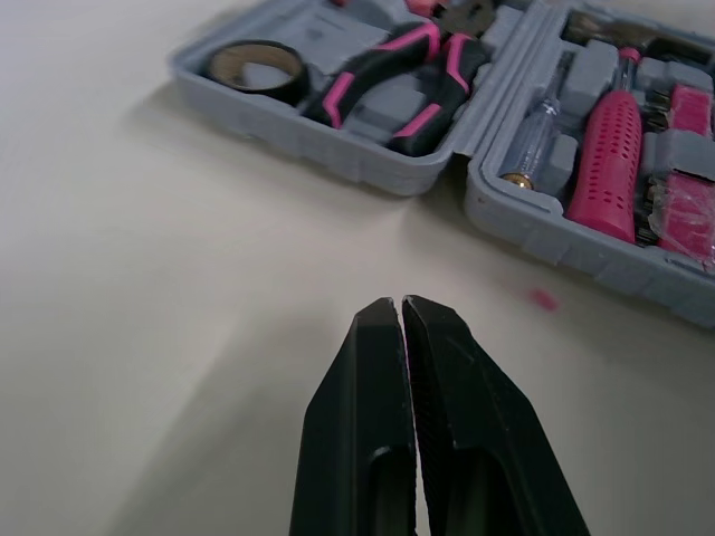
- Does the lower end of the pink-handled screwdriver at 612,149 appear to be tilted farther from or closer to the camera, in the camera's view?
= closer to the camera
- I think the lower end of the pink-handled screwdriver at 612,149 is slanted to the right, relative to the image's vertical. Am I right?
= no
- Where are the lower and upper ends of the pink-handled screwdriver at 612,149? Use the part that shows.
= 596,239 and 629,48
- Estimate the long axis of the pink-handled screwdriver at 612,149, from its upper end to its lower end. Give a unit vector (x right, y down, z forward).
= x=-0.44, y=0.67, z=-0.59
